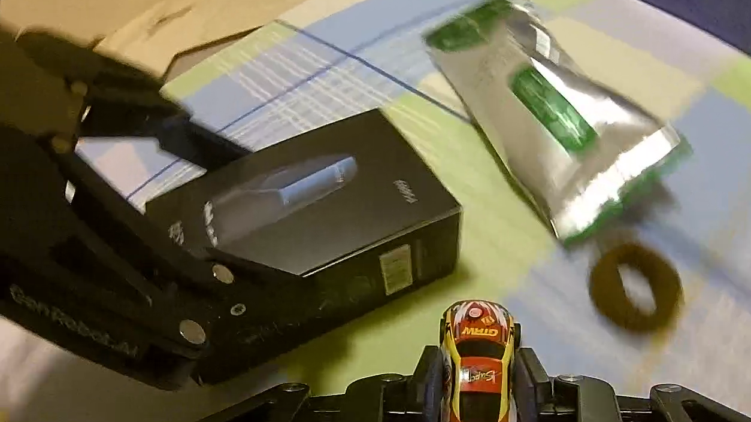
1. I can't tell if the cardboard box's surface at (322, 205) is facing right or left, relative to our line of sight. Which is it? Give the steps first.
Normal (right, down, forward): (-0.08, -0.65, -0.76)
Result: left
